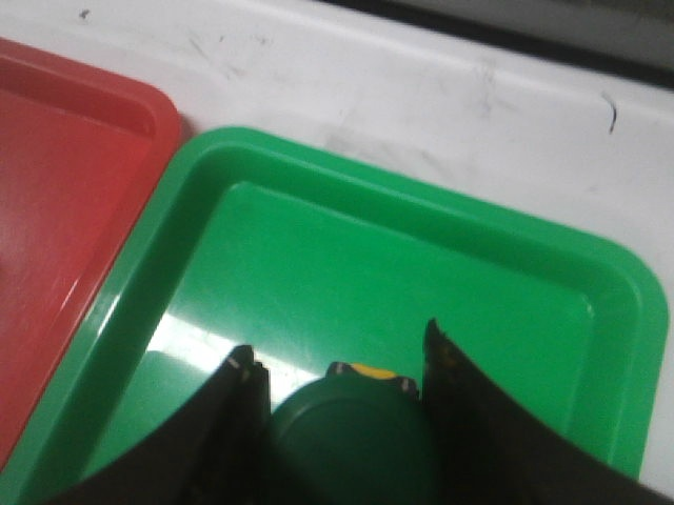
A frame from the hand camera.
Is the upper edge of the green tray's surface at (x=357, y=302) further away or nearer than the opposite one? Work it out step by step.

Normal (right, down, forward): [-0.05, -0.29, -0.95]
Result: further away

